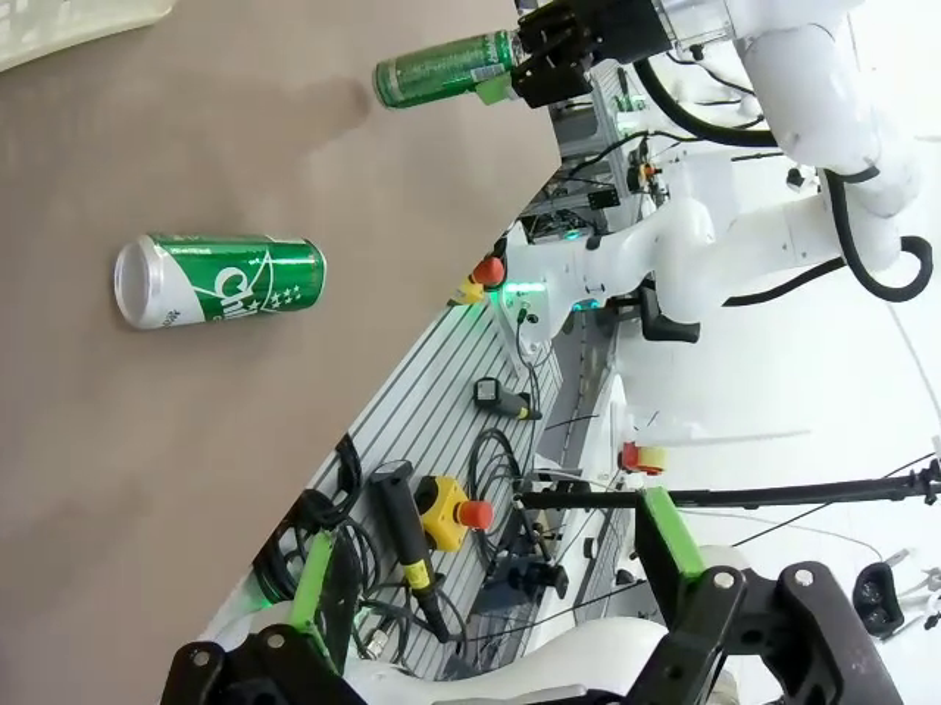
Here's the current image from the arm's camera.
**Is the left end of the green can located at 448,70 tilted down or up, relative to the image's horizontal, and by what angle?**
down by 18 deg

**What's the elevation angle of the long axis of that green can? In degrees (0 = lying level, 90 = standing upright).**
83 deg

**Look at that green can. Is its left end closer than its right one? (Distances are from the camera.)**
no

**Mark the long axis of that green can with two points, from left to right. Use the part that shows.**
377,95 and 520,48

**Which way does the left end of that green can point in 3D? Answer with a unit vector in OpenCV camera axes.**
[-0.92, 0.13, 0.38]

